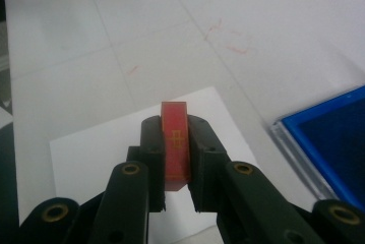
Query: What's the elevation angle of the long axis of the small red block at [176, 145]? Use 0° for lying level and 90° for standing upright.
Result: 1°
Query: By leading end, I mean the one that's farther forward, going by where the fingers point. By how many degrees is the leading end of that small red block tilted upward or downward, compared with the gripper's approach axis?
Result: 44° upward
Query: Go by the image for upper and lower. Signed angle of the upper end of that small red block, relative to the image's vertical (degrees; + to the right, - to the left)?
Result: -4
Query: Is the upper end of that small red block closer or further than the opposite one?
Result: further
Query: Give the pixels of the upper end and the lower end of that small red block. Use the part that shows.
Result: [173, 101] and [179, 190]
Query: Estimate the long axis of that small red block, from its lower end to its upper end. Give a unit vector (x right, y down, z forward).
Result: (-0.07, -0.88, 0.46)
